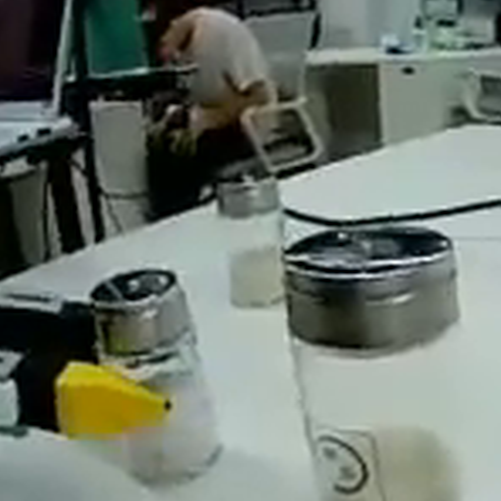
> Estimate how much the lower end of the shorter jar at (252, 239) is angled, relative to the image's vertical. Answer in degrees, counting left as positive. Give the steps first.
Ends: lower (259, 307); upper (246, 170)
Result: -6
